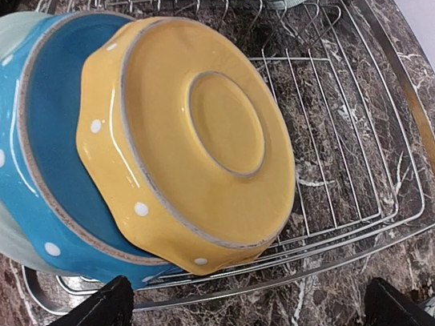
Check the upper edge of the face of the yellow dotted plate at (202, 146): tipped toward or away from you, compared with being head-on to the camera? away
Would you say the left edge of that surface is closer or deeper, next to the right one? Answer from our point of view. closer
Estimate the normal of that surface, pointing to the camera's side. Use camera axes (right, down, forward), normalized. x=0.71, y=-0.30, z=-0.64
